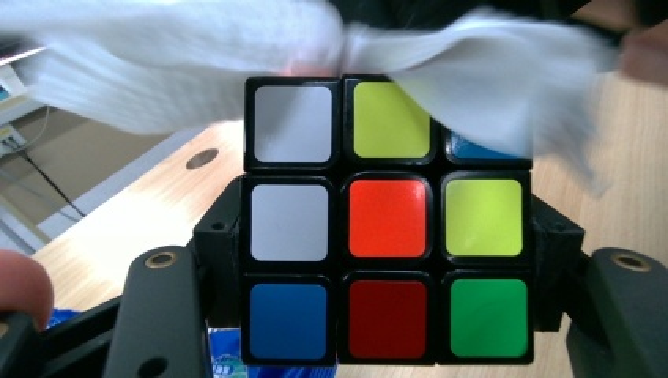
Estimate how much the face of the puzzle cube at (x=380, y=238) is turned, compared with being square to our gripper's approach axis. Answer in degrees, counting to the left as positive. 3
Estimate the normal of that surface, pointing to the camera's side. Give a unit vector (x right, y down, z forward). (-0.05, -0.05, -1.00)
